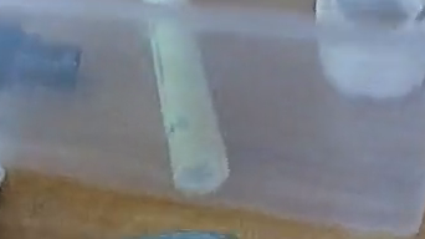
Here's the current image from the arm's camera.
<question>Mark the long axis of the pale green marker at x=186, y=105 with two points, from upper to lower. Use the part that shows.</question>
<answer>x=168, y=16 and x=205, y=194</answer>
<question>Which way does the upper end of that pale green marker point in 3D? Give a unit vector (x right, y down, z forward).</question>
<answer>(-0.11, -0.61, -0.78)</answer>
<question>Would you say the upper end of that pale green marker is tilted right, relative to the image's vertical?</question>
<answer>no</answer>
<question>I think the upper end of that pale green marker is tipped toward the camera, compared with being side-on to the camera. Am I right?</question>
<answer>yes</answer>
